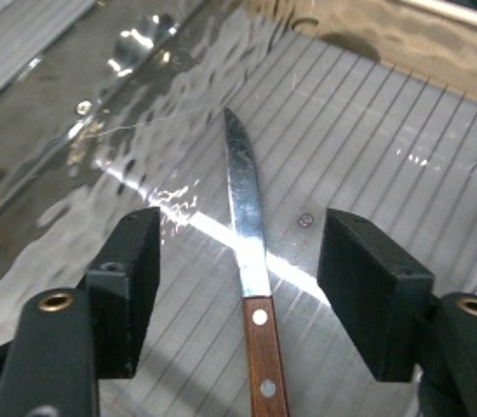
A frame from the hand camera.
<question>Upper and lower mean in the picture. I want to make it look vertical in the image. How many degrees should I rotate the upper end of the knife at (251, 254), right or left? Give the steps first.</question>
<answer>Ends: upper (234, 107); lower (270, 416)
Result: Turn it 7° right</answer>
